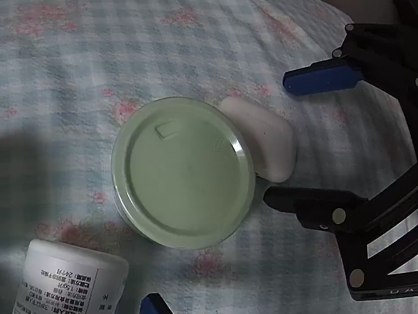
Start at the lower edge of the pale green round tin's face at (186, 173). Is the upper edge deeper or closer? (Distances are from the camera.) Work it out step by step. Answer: Normal (right, down, forward): [0.36, -0.26, -0.89]
Result: Deeper
